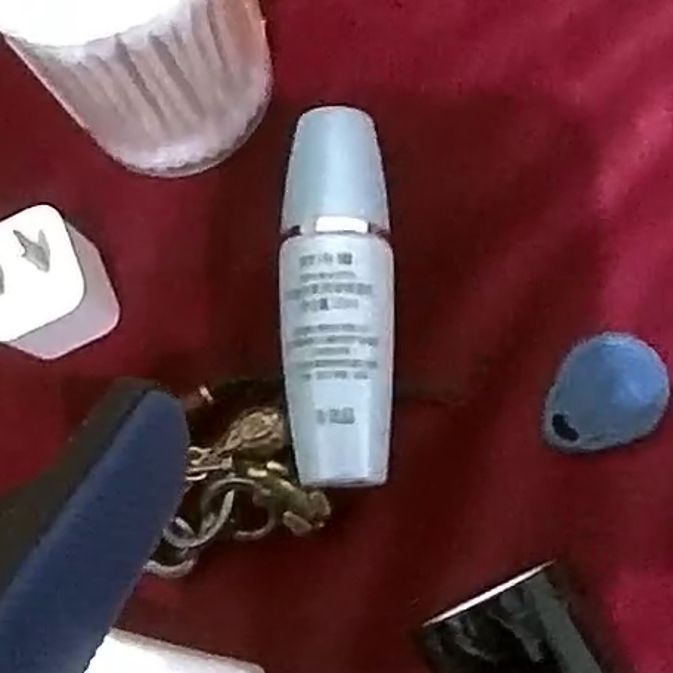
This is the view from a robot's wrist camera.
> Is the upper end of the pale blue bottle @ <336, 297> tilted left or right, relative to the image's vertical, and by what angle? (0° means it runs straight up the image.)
left by 1°
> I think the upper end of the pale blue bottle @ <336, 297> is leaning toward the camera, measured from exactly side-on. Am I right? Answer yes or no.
no
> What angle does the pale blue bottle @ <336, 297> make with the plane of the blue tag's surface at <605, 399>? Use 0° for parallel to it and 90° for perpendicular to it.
0°
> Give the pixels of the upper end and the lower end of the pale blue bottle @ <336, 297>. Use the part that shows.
<335, 105> and <345, 488>
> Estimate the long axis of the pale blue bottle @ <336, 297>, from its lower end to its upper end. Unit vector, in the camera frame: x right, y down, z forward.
(-0.02, -0.97, 0.22)
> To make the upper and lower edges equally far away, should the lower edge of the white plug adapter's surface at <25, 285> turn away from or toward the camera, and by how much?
turn it away from the camera by 6°
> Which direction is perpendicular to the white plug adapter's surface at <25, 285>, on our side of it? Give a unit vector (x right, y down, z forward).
(-0.01, -0.04, -1.00)
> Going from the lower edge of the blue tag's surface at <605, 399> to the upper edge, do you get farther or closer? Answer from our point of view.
farther
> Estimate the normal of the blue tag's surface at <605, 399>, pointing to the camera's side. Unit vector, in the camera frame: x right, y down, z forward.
(-0.13, -0.22, -0.97)
